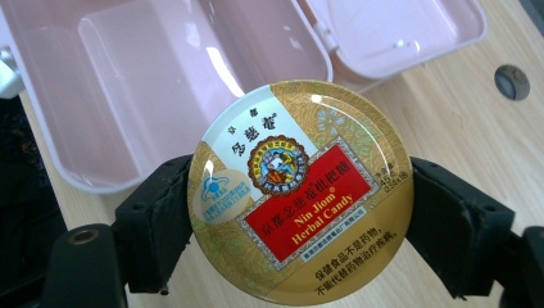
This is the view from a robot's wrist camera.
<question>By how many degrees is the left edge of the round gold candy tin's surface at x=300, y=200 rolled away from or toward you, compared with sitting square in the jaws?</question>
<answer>Toward by 1°.</answer>
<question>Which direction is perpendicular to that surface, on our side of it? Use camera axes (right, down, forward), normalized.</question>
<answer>[0.03, 0.00, -1.00]</answer>
